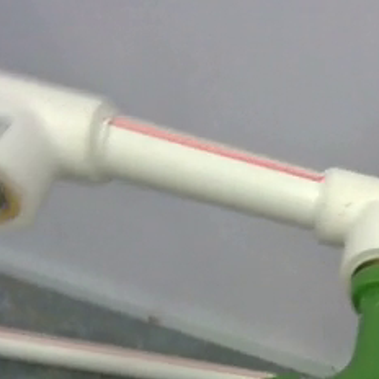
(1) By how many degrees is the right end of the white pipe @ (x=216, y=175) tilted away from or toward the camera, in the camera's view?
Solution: 6 deg toward the camera
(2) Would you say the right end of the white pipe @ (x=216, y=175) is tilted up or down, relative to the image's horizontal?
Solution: down
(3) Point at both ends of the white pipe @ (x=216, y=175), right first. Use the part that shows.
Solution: (x=317, y=202) and (x=101, y=144)
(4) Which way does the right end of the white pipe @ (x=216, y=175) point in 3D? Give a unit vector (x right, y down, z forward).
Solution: (0.97, 0.21, -0.14)
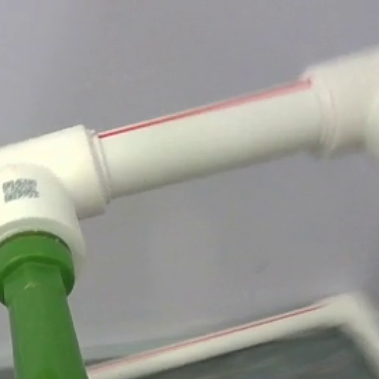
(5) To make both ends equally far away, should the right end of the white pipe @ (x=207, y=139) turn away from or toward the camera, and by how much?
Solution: turn it 21 deg toward the camera
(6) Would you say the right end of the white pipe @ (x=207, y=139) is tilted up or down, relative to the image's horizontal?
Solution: up
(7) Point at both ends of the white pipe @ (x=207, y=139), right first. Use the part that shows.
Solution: (x=321, y=108) and (x=105, y=168)
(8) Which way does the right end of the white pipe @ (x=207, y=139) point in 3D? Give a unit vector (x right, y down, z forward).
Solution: (0.93, -0.24, 0.30)
